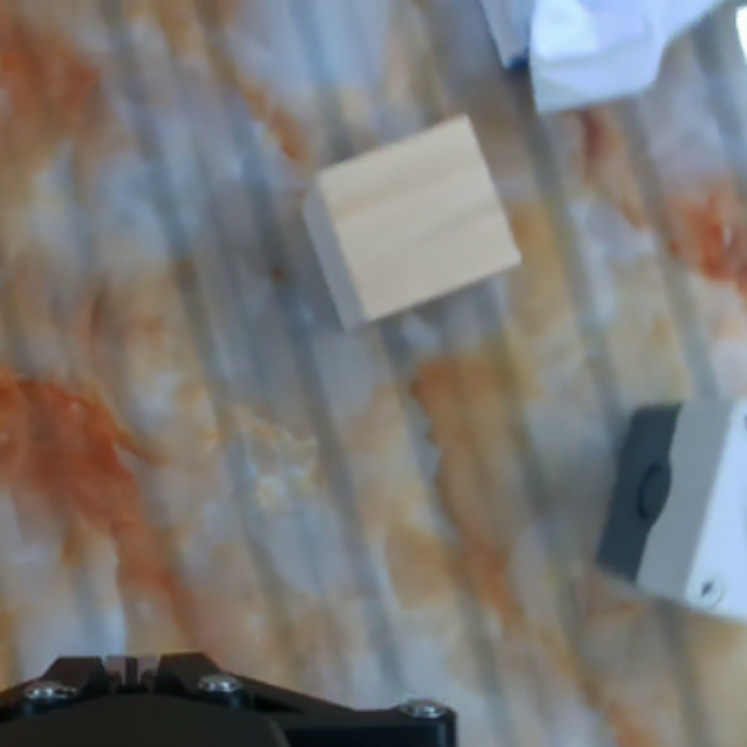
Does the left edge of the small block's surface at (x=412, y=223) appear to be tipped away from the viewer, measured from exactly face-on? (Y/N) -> N
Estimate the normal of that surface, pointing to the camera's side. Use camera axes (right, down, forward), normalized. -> x=0.18, y=-0.05, z=-0.98
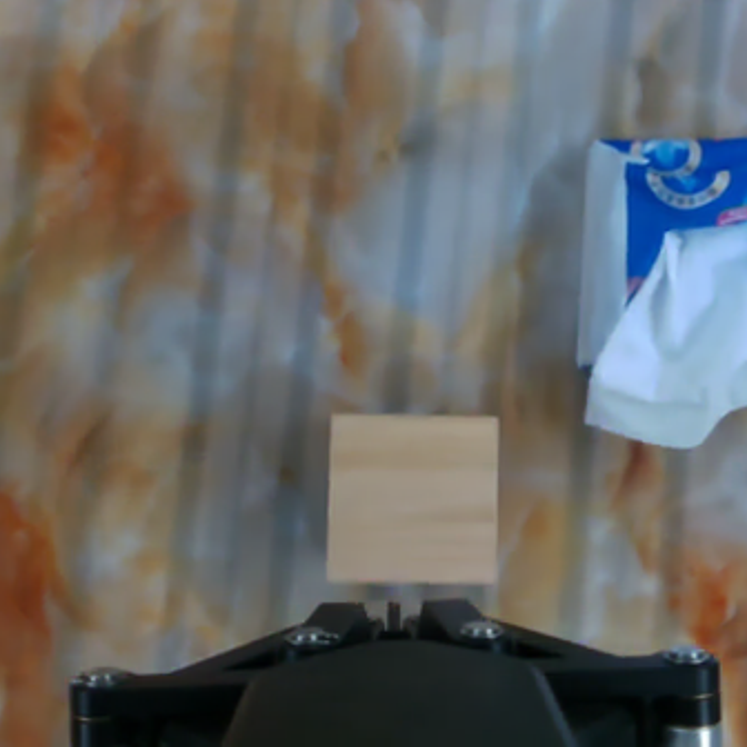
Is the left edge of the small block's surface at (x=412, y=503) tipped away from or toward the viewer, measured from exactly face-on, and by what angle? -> toward by 4°
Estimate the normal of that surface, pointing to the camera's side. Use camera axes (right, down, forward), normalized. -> x=0.03, y=-0.08, z=-1.00
